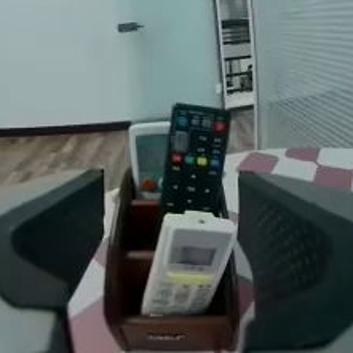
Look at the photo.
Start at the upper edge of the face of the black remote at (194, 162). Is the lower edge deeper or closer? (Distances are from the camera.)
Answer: deeper
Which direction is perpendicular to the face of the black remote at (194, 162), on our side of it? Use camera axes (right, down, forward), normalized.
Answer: (-0.03, 0.42, -0.90)
